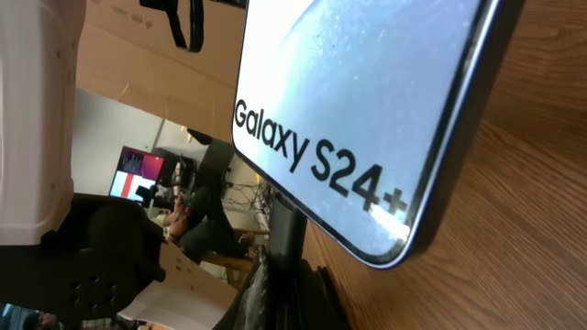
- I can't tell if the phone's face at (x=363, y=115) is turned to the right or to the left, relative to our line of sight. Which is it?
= to the left
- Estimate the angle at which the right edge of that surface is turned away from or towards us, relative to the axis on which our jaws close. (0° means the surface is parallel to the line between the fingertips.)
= towards us by 53°
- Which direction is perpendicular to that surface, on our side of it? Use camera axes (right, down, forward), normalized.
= (-0.80, -0.03, -0.60)
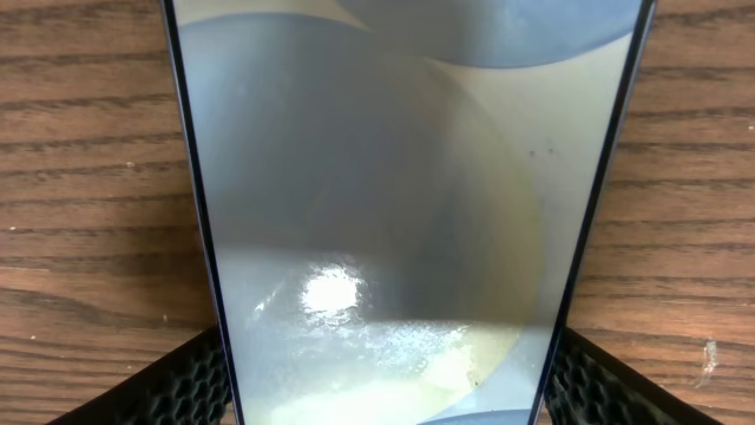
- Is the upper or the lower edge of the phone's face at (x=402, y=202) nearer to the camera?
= the upper edge
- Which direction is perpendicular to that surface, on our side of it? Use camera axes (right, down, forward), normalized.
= (-0.02, 0.37, -0.93)
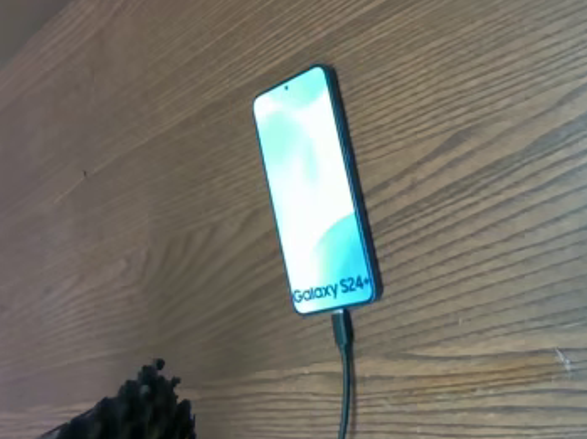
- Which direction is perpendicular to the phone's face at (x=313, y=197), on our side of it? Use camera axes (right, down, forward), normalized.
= (-0.73, 0.07, -0.68)
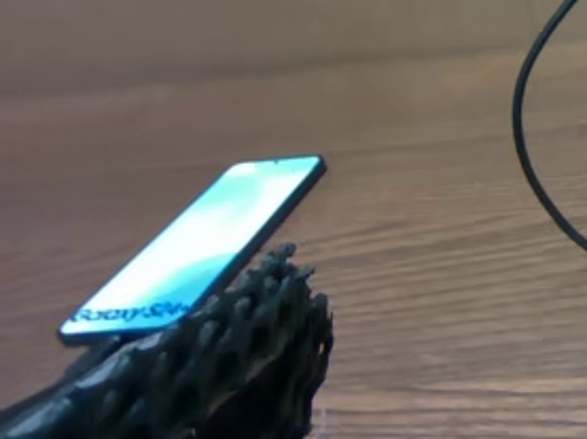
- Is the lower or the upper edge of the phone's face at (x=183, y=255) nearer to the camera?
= the lower edge
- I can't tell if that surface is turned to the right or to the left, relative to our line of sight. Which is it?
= to the left
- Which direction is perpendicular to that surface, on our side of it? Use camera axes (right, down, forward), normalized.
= (-0.38, -0.79, -0.49)
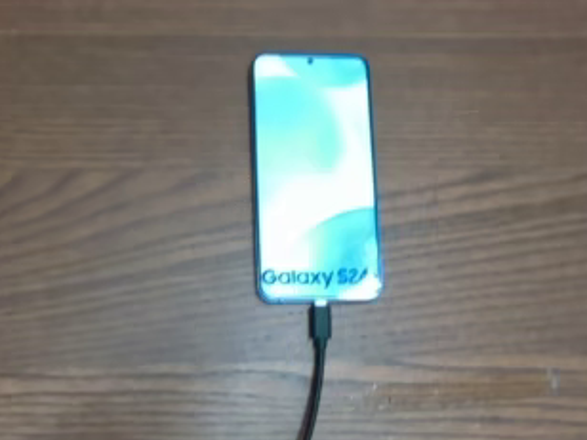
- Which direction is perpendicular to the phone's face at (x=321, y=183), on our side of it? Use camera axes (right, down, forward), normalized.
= (0.15, -0.32, -0.94)
